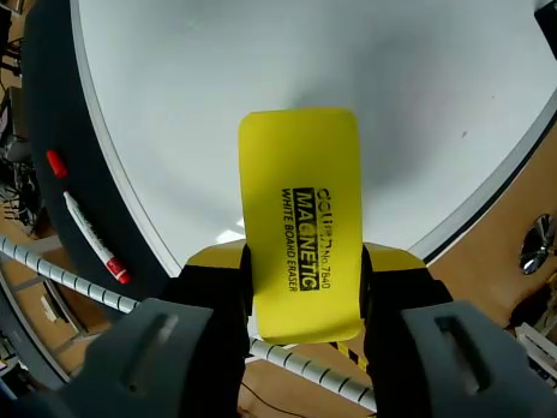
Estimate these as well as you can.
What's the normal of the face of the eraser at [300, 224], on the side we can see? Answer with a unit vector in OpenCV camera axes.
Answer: [-0.08, 0.15, -0.99]
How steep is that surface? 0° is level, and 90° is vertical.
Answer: 5°
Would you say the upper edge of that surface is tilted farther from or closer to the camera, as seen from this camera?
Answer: closer
